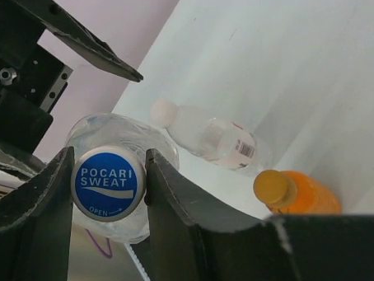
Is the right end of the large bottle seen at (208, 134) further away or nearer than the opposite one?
further away

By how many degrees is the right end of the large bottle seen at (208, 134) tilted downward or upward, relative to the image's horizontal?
downward by 25 degrees

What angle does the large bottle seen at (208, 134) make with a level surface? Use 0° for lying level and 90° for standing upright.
79 degrees

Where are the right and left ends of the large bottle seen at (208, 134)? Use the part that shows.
(270, 164) and (152, 108)

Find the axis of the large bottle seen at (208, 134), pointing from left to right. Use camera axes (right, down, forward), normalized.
[0.75, 0.34, 0.56]

